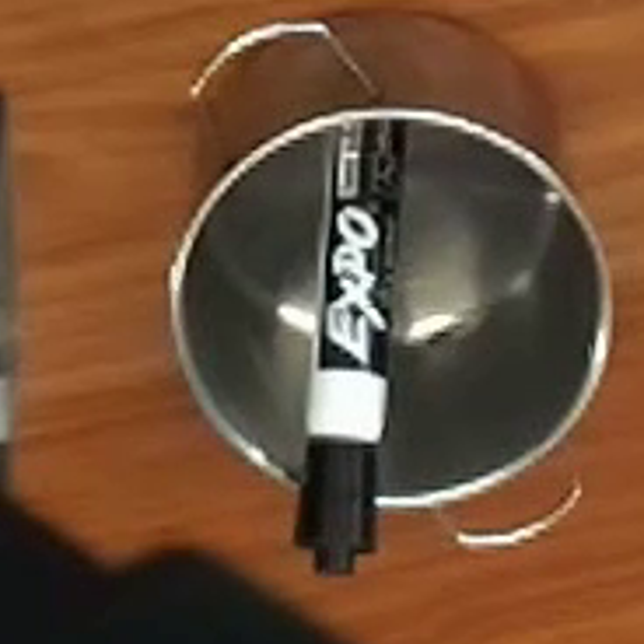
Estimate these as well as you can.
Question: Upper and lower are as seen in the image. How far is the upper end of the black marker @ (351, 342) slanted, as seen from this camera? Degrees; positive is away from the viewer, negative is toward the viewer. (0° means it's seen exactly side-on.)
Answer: 6

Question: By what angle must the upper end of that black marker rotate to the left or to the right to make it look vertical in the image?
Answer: Turn it 5° to the left

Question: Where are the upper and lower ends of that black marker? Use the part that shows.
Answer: (370, 118) and (331, 573)

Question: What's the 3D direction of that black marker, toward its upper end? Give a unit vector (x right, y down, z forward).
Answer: (0.09, -0.99, 0.10)

